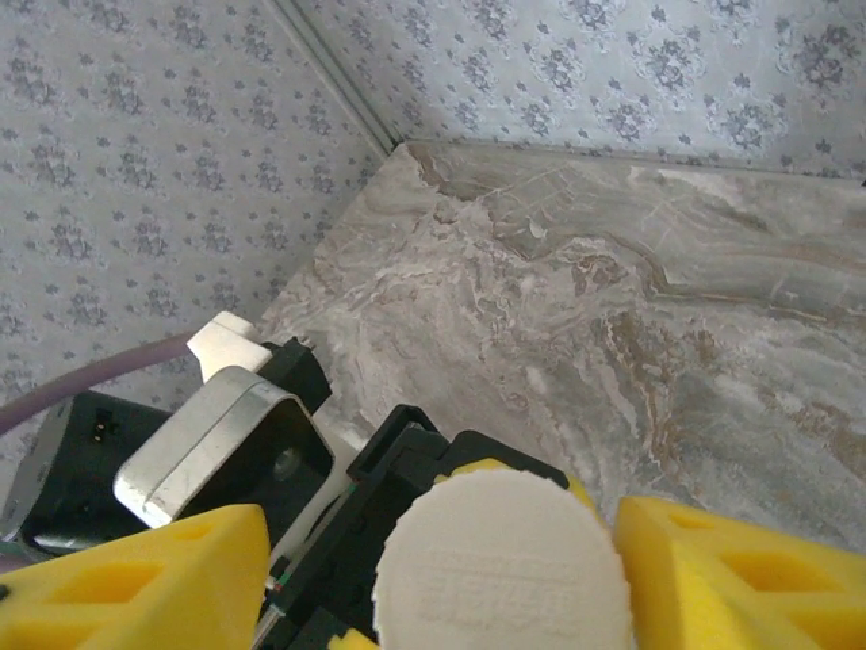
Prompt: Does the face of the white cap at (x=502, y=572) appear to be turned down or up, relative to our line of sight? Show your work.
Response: Normal (right, down, forward): x=-0.10, y=-0.55, z=-0.83
Result: Up

